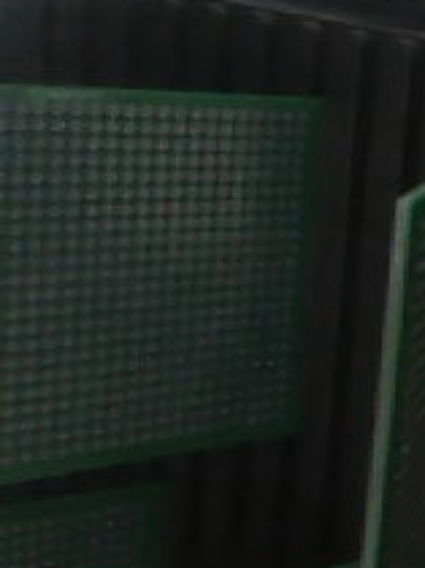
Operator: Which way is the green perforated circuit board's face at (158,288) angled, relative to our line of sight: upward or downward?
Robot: Down
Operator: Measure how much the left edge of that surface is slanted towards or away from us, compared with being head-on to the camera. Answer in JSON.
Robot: {"direction": "towards", "degrees": 25}
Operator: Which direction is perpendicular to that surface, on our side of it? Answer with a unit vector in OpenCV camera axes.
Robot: (0.45, 0.20, -0.87)
